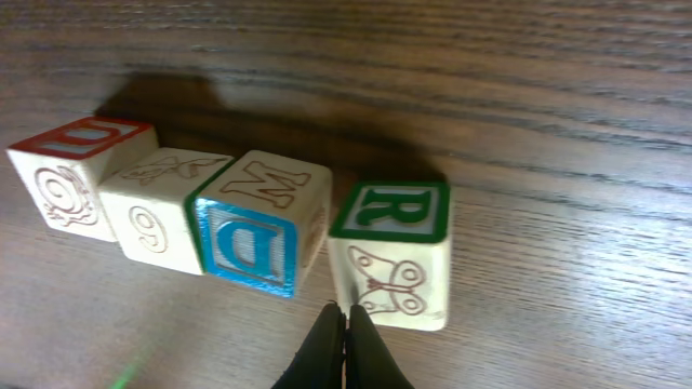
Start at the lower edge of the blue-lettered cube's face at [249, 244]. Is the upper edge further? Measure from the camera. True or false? false
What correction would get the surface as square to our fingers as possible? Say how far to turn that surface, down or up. turn it up by 2°
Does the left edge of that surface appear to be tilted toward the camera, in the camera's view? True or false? false
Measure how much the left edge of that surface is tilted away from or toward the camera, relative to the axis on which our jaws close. away by 14°
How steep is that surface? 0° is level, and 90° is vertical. 5°
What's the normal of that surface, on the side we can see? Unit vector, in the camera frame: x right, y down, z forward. x=-0.25, y=0.44, z=-0.86
